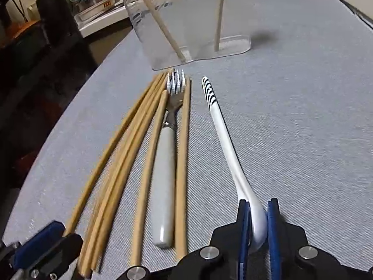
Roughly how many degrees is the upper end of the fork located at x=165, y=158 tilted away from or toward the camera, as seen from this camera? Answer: 50° away from the camera.
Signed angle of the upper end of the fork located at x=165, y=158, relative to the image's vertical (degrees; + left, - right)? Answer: -6
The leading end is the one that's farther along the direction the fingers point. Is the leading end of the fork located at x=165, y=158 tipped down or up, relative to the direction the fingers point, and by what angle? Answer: 31° up.
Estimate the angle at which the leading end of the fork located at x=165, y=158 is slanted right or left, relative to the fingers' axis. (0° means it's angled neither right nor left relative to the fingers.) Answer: 12° left.
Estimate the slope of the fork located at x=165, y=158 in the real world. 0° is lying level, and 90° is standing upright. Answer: 2°.
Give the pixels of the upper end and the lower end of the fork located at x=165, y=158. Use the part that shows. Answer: x=179, y=70 and x=160, y=247
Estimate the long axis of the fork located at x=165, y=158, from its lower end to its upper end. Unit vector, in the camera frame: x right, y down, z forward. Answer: x=0.03, y=-0.67, z=0.74
